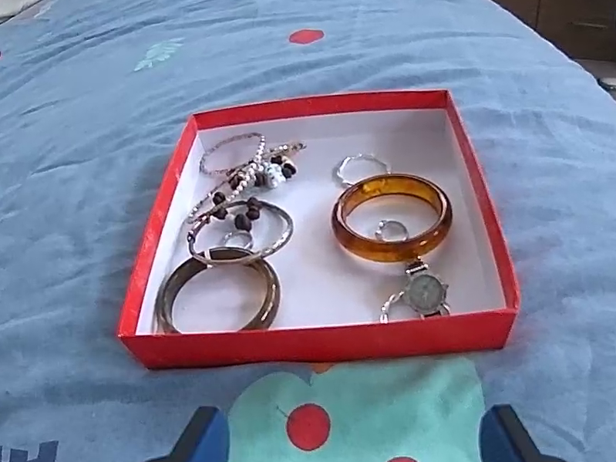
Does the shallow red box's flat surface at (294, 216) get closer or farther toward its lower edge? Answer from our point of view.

closer

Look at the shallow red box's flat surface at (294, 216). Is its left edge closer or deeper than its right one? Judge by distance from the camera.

deeper

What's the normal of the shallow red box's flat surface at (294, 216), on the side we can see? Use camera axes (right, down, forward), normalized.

(-0.15, -0.68, -0.72)

